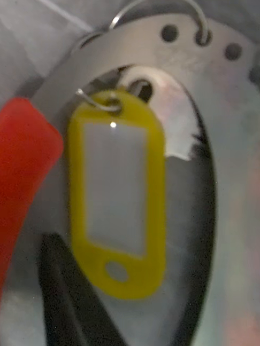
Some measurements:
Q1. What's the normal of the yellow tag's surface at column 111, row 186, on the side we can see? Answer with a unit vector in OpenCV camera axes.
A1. (0.25, 0.44, -0.86)

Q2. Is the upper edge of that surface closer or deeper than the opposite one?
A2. closer

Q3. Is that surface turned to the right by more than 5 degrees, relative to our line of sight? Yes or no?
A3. yes

